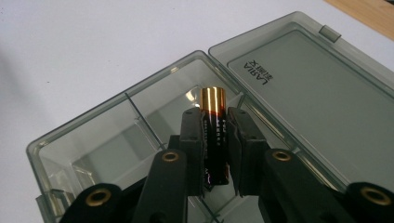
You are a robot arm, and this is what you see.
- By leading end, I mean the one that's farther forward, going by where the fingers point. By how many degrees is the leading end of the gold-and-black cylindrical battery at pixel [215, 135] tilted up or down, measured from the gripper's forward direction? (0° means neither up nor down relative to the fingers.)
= up by 60°
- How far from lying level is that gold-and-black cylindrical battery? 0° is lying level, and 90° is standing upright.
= 16°
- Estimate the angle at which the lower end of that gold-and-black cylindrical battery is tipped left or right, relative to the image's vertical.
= right by 2°
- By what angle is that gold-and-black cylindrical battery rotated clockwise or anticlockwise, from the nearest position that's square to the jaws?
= anticlockwise by 1°
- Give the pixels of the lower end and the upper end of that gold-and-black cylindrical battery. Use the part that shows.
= [216, 185] and [213, 88]
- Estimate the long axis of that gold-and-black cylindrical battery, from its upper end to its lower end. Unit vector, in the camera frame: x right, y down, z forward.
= (0.02, 0.98, -0.20)
